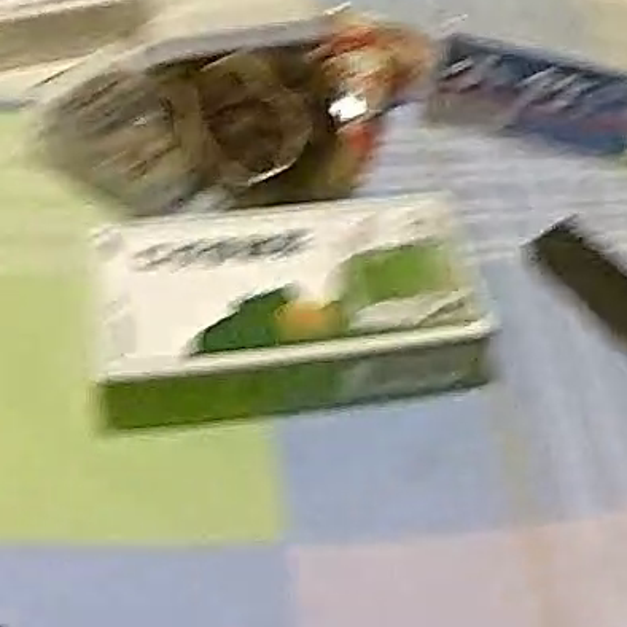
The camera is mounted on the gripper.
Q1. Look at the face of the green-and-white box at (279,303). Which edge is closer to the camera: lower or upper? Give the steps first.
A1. Normal (right, down, forward): x=0.09, y=-0.56, z=-0.82
Result: lower

